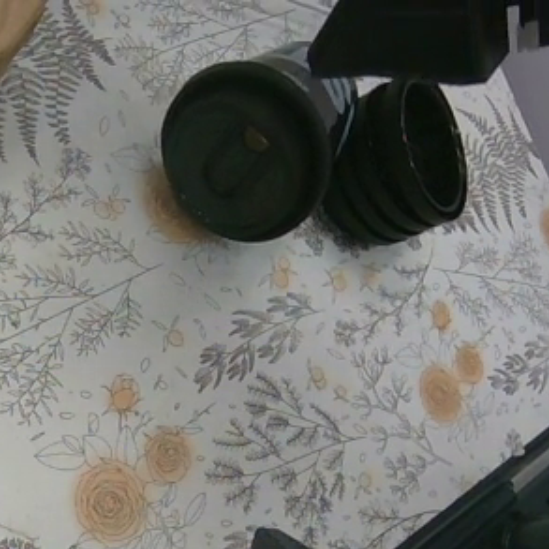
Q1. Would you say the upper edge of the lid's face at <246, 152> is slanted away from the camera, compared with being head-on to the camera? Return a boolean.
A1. False

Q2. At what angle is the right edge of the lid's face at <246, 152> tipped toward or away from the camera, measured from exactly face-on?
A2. Toward by 16 degrees

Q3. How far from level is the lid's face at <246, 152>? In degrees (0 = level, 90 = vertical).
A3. 70 degrees

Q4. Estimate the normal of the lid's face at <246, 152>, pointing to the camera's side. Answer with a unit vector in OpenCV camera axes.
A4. [-0.24, 0.35, -0.90]

